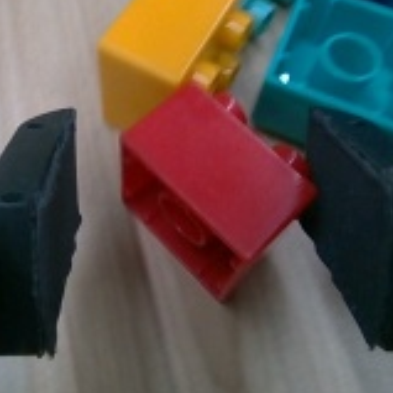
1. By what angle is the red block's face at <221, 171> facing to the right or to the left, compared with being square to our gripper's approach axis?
5° to the right
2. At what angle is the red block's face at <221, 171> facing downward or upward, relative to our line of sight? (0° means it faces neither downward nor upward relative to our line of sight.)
21° upward
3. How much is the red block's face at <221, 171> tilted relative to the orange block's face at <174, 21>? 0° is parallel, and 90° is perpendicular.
4°
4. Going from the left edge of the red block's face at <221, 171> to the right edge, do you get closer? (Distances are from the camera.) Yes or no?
No
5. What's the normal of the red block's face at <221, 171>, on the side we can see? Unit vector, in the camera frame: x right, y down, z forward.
[0.16, -0.31, -0.94]
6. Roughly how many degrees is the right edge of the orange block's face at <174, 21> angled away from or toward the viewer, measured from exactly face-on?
4° away from the viewer
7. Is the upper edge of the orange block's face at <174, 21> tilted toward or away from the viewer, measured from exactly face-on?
Away from the viewer
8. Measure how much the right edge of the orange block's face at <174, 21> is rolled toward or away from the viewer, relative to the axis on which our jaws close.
0°
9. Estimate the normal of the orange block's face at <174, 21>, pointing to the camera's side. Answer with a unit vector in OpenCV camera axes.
[0.09, -0.35, -0.93]
